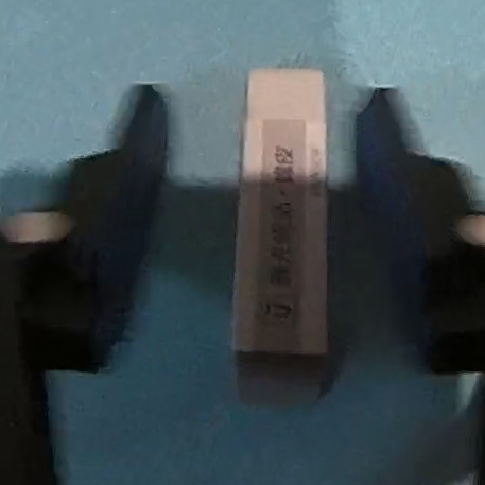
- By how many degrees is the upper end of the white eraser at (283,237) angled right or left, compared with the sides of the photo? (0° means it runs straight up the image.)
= 2 degrees right.
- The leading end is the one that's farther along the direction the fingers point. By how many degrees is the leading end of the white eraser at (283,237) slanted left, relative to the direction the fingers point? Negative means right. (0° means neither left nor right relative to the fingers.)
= -3
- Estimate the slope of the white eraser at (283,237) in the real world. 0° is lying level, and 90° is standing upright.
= 12 degrees.
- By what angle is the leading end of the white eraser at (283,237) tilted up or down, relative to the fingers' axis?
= 30 degrees up.
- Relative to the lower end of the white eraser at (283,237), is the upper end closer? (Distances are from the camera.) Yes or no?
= No.
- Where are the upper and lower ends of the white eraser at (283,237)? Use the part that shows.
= (289,70) and (276,402)
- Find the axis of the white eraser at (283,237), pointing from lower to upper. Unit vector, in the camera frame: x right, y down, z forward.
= (0.07, -0.95, 0.31)
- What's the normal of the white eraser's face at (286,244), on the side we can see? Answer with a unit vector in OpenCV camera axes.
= (-0.05, -0.32, -0.95)
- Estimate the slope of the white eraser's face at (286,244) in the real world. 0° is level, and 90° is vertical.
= 13 degrees.
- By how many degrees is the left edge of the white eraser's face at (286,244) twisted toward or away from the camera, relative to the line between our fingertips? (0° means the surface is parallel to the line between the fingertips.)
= 1 degree away from the camera.
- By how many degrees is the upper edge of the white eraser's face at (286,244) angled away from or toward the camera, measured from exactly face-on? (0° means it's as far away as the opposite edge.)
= 19 degrees away from the camera.
